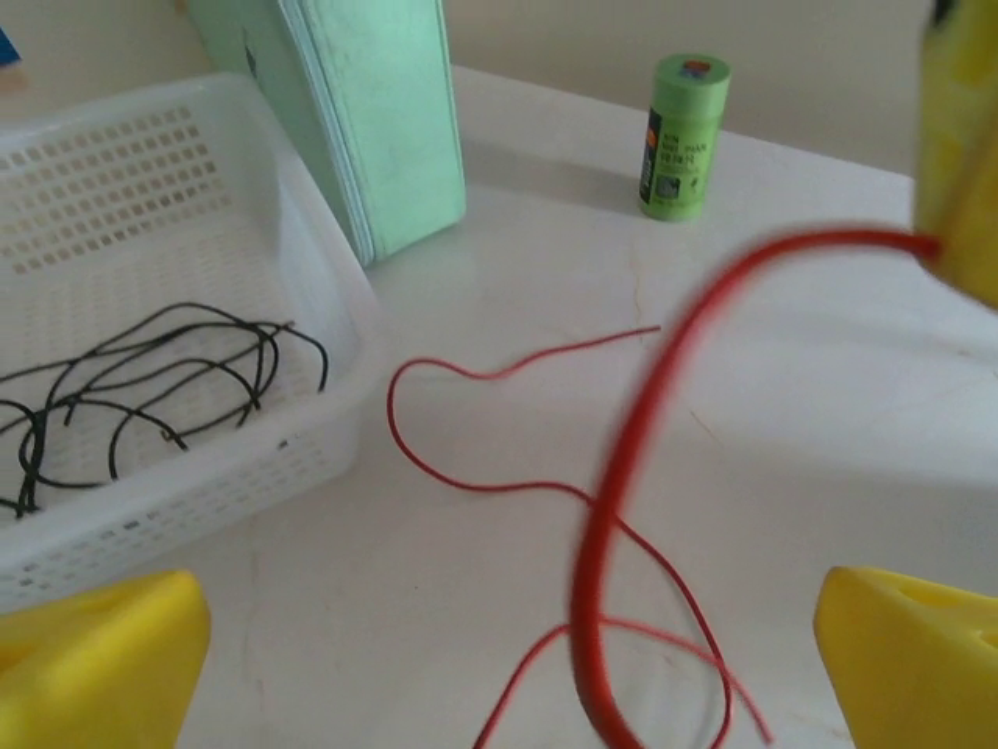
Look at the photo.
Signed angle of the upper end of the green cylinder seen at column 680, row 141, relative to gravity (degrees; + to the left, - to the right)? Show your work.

Ends: upper column 697, row 54; lower column 665, row 220
Axis, lower to upper (right, down, forward): x=-0.03, y=-0.67, z=-0.75
Up: x=-0.05, y=-0.62, z=-0.78
Result: 0

